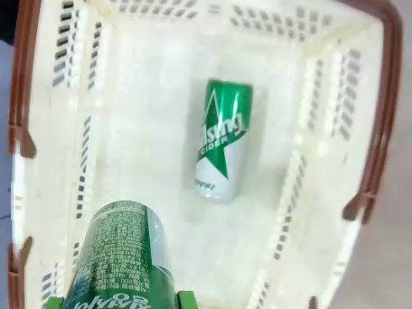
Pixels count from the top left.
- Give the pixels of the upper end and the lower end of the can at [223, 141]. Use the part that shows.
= [231, 81] and [213, 199]
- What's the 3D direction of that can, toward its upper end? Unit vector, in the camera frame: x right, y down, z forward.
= (0.16, -0.98, -0.09)
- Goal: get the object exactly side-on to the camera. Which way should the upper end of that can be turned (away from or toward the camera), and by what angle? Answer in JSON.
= {"turn": "away", "degrees": 2}
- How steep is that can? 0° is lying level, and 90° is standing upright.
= 3 deg.
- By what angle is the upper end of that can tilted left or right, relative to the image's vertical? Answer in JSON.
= {"direction": "right", "degrees": 9}
